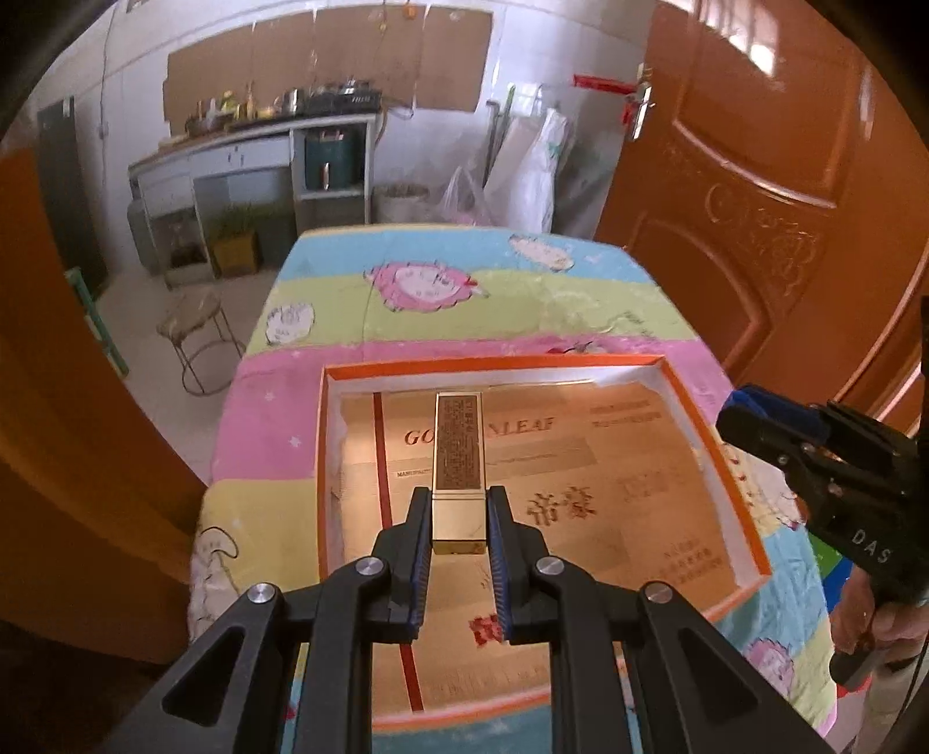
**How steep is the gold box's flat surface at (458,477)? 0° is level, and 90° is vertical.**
8 deg

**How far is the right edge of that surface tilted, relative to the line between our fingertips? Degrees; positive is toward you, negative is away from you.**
1

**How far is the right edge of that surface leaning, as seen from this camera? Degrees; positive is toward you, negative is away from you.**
0

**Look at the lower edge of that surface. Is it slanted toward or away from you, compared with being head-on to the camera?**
toward

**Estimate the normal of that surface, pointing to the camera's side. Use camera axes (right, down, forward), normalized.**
x=0.01, y=-0.64, z=-0.77

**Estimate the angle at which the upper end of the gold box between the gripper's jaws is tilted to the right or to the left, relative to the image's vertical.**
0 deg

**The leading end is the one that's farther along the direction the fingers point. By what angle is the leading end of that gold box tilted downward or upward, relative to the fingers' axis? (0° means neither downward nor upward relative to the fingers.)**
up by 40 deg

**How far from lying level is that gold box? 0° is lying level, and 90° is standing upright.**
5 deg

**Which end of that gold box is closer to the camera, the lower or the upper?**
lower

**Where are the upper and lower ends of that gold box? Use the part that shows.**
(459,392) and (459,554)

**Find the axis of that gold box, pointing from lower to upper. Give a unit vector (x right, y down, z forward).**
x=-0.01, y=-0.77, z=0.63

